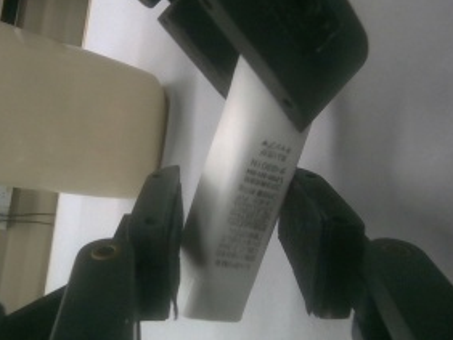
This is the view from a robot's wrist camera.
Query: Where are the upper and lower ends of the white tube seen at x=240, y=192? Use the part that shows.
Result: x=271, y=64 and x=208, y=322
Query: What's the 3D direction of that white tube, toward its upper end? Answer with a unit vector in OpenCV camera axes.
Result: (0.22, -0.96, -0.20)
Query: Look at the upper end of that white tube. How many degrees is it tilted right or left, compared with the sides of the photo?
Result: 14 degrees right
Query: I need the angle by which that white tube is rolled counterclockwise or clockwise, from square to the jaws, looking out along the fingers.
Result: 12 degrees clockwise
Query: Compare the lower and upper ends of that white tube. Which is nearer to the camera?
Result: upper
